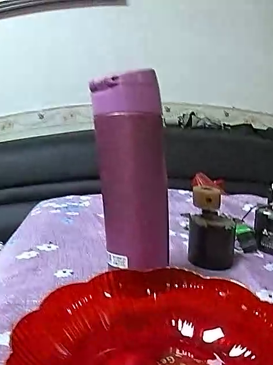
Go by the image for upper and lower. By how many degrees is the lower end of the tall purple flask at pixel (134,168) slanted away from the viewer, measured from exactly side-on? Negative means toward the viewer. 3
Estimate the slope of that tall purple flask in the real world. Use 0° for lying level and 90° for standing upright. 83 degrees
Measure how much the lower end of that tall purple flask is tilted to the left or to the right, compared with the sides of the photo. right by 4 degrees
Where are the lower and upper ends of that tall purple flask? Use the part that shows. (138,269) and (123,69)
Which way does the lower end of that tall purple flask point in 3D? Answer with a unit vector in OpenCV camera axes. (0.03, 1.00, 0.09)
